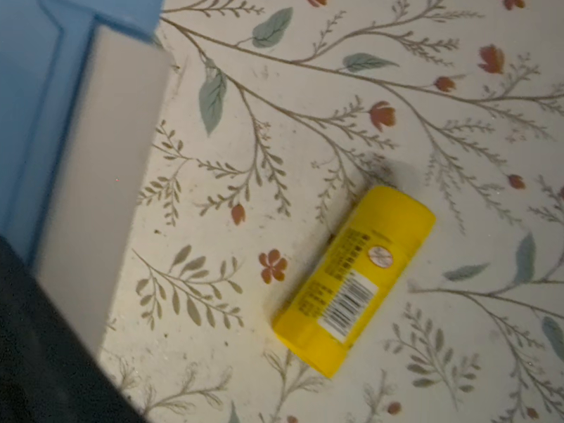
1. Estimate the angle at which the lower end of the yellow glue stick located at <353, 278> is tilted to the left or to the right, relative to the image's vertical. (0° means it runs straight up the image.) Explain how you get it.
Ends: lower <302, 360>; upper <404, 194>
Result: 32° to the left.
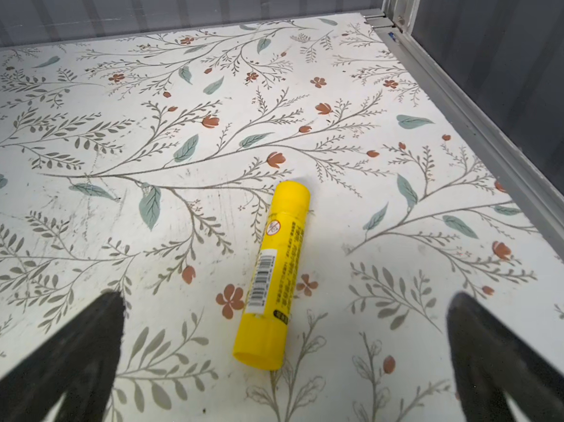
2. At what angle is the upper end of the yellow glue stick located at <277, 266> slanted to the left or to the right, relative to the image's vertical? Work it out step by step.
Ends: upper <295, 181>; lower <255, 367>
Result: 12° to the right.
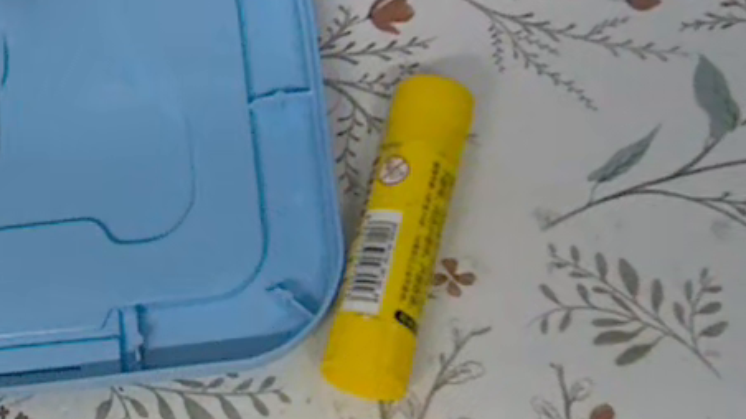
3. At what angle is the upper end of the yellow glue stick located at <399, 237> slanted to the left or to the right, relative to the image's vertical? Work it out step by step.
Ends: upper <441, 75>; lower <358, 397>
Result: 15° to the right.
